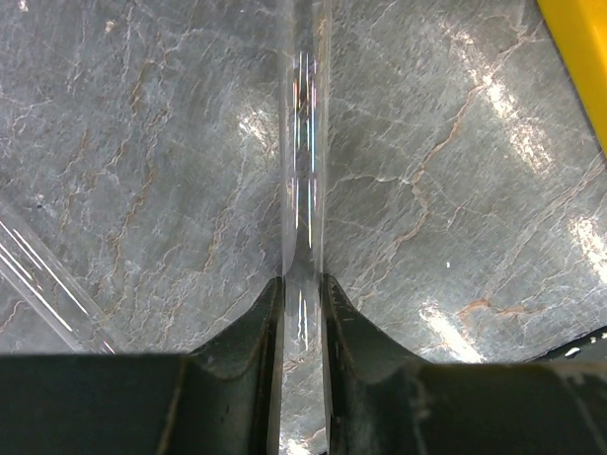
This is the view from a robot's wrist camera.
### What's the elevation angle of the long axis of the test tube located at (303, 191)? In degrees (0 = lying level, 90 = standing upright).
0°.

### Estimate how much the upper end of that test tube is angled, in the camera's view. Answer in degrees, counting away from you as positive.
-26

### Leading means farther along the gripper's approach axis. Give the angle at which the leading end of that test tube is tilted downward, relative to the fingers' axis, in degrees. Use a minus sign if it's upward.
-68

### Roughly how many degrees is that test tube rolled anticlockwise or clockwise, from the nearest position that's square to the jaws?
2° clockwise.

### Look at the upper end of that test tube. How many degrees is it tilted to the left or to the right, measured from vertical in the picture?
1° to the right.

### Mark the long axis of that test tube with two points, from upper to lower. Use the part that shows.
(307, 0) and (300, 363)

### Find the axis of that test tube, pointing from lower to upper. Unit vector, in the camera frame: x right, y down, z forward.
x=0.02, y=-0.90, z=-0.44

